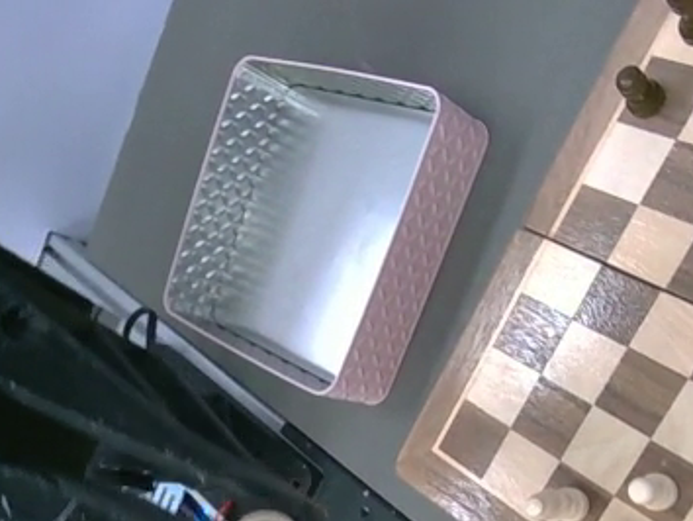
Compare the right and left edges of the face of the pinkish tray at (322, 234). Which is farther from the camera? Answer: The left edge.
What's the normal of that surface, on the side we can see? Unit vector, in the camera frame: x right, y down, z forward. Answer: (-0.64, -0.26, -0.72)
